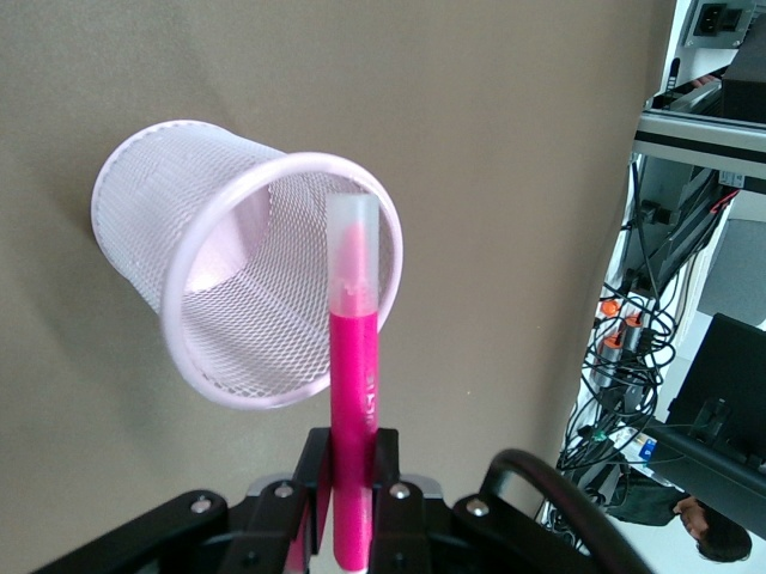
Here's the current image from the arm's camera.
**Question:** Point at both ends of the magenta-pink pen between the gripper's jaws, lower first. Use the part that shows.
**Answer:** (350, 572) and (354, 194)

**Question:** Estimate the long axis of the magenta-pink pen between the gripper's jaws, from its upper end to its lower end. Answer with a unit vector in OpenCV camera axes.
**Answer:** [-0.02, 0.98, 0.19]

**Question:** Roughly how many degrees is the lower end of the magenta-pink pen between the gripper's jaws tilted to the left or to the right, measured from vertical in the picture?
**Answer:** 1° left

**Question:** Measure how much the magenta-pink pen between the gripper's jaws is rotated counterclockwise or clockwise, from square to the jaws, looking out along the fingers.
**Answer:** 2° CW

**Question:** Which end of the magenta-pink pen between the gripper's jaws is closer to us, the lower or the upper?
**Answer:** upper

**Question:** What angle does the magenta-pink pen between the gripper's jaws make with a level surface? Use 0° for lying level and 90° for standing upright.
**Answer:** 14°

